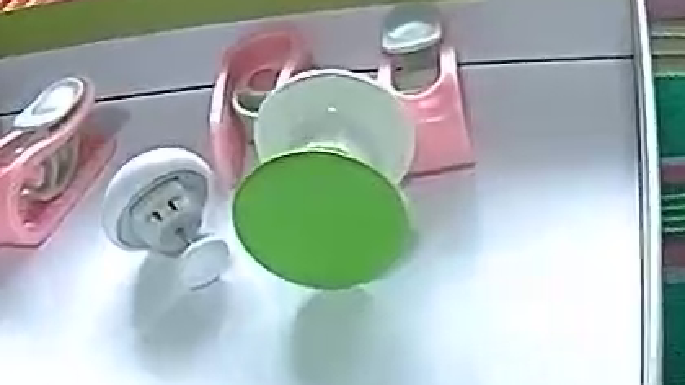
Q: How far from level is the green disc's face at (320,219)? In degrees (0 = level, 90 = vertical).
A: 85 deg.
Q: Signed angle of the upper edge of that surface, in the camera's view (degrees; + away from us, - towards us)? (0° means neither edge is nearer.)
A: -36
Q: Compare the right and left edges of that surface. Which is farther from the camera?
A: Left.
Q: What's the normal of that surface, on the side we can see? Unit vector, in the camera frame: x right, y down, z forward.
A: [-0.17, 0.55, -0.82]
